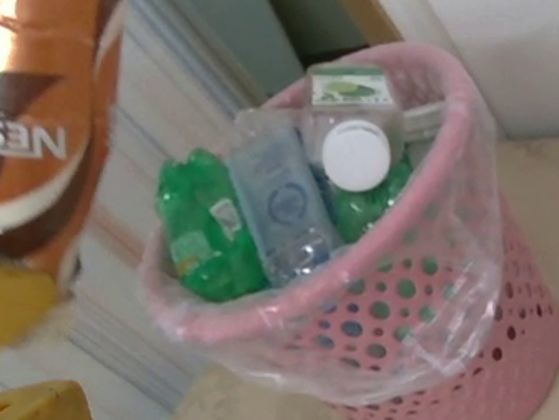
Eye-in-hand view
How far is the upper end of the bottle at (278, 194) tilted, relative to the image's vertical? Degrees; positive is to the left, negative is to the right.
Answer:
18
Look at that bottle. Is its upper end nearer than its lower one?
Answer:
No.
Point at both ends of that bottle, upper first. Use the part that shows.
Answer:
(251, 109) and (306, 278)
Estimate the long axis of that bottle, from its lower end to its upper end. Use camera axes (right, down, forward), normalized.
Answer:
x=-0.27, y=-0.85, z=0.45
